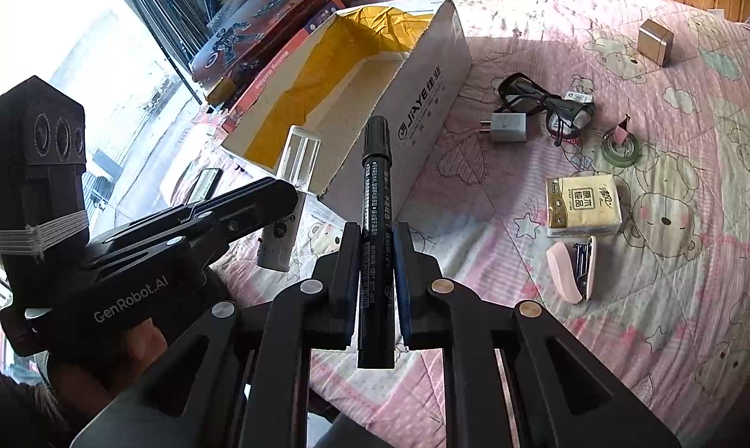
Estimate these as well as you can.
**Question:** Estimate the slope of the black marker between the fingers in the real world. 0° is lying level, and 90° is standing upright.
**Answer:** 5 degrees.

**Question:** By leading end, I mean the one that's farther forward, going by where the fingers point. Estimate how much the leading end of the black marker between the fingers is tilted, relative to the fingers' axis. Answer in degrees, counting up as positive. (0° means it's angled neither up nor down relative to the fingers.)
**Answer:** 32

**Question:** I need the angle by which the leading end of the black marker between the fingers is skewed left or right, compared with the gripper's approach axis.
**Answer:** 0 degrees.

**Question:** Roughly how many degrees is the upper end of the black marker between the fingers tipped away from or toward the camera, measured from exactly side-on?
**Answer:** Away by 32 degrees.

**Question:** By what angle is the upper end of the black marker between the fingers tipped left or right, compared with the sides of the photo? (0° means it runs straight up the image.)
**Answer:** 0 degrees.

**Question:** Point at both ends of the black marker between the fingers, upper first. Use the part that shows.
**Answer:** <376, 115> and <376, 368>

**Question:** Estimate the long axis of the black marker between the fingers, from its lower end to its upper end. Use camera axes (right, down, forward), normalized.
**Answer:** (0.01, -0.87, 0.50)

